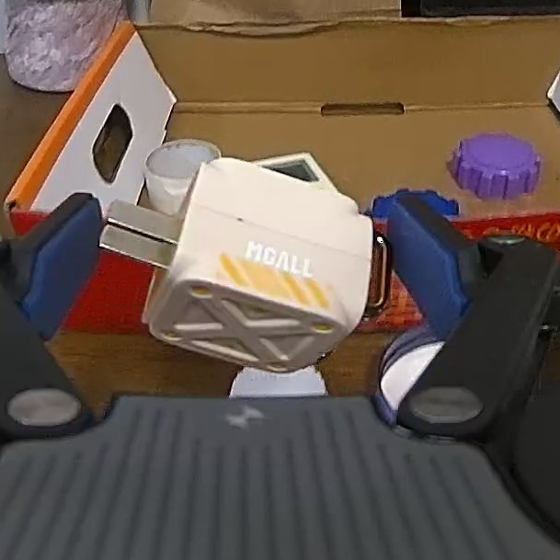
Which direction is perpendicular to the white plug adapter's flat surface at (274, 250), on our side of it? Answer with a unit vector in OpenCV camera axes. (0.29, -0.43, -0.86)
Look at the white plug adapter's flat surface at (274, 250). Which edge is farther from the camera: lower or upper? Upper.
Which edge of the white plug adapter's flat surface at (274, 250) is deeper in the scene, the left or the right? Right.
